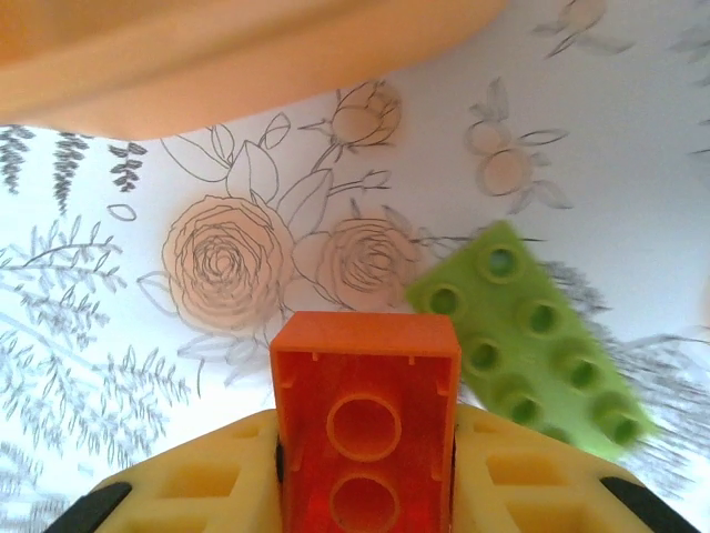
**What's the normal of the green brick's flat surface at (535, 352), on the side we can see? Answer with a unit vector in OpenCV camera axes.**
(-0.17, 0.09, -0.98)

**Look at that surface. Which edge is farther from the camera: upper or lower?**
Lower

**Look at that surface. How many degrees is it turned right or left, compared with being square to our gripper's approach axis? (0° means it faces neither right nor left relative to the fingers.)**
10 degrees left

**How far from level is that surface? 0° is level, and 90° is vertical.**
1 degree

